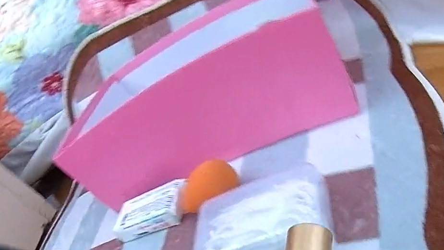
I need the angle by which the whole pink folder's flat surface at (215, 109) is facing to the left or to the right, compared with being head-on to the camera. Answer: 5 degrees left.
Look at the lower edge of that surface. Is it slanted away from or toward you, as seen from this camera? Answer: Away.
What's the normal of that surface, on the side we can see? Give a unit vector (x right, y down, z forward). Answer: [-0.06, 0.54, -0.84]
